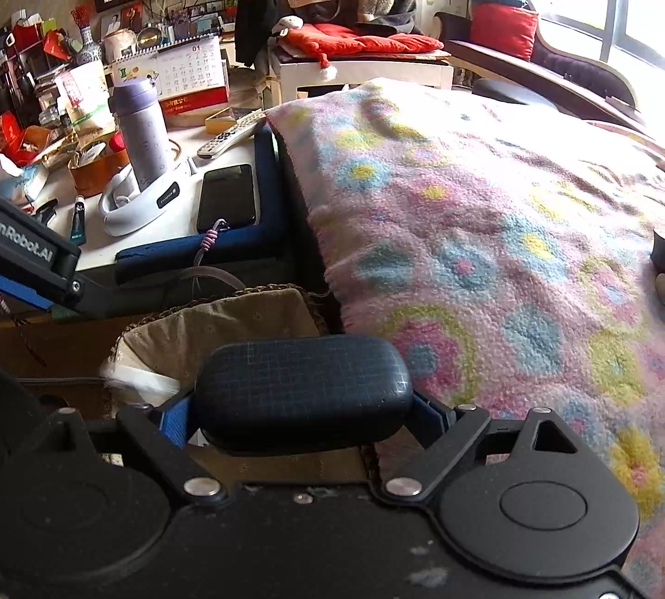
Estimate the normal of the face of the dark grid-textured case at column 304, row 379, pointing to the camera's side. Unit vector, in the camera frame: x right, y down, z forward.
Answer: [0.11, -0.69, -0.71]
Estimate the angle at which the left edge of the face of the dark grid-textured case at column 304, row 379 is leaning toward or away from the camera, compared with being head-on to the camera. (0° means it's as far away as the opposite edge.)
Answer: Toward by 4 degrees
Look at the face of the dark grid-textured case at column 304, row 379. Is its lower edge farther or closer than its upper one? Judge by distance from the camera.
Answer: Closer
